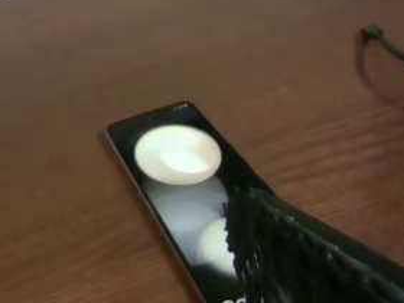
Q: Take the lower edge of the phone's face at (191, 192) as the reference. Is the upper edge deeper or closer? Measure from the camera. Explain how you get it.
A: Normal (right, down, forward): x=0.03, y=-0.71, z=-0.71
Result: Deeper
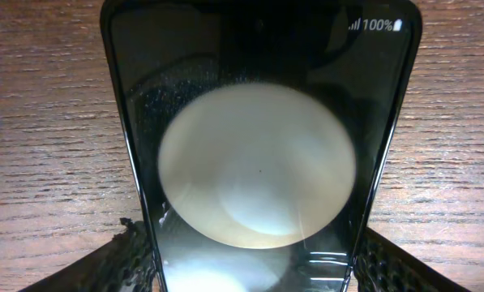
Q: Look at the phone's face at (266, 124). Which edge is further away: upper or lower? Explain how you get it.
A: Normal (right, down, forward): x=-0.06, y=0.41, z=-0.91
Result: The lower edge
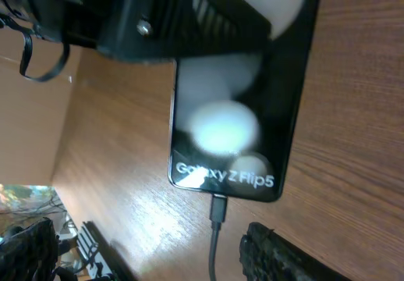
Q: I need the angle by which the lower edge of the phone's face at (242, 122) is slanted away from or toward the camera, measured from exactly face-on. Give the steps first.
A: Normal (right, down, forward): x=-0.19, y=0.19, z=-0.96
Result: 7 deg away from the camera
